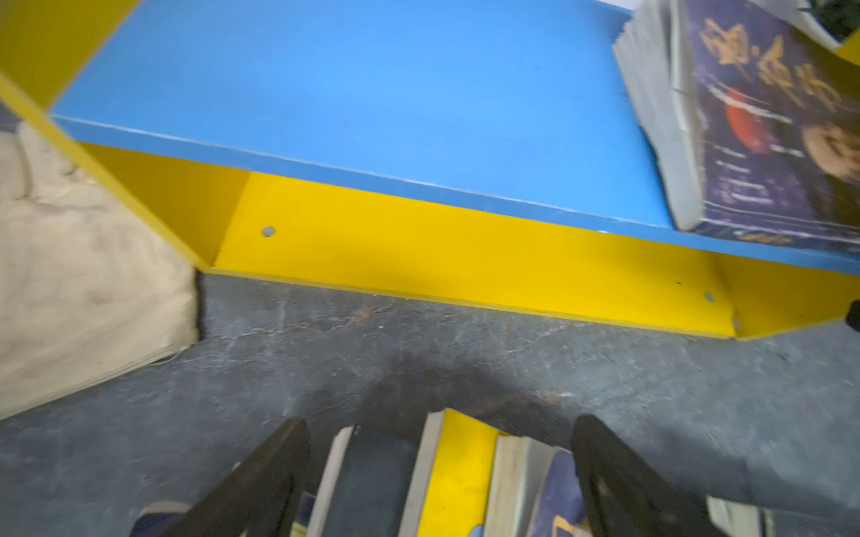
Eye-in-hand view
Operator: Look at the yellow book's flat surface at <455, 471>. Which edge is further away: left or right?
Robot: right
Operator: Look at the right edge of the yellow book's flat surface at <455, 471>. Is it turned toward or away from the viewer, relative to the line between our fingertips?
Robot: away
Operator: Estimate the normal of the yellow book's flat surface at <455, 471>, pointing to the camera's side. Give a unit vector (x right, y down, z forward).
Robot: x=0.44, y=-0.32, z=-0.84
